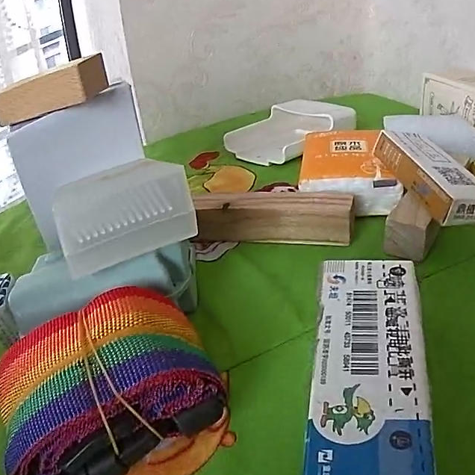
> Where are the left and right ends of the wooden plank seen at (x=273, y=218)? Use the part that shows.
(x=192, y=219) and (x=354, y=220)
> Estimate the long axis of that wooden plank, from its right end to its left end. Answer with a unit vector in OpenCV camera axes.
[-0.94, -0.02, 0.34]
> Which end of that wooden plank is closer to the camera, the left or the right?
Right
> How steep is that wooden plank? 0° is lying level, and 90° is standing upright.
1°
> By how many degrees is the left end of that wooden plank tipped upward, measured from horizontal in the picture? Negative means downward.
0
